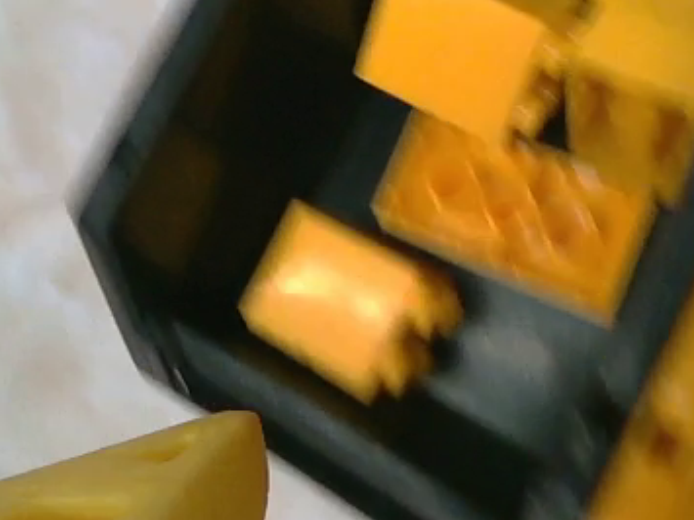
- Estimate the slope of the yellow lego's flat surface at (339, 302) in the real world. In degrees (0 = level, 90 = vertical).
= 2 degrees.
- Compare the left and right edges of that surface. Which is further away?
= Left.
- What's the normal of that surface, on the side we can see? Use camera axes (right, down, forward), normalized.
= x=-0.41, y=-0.07, z=-0.91
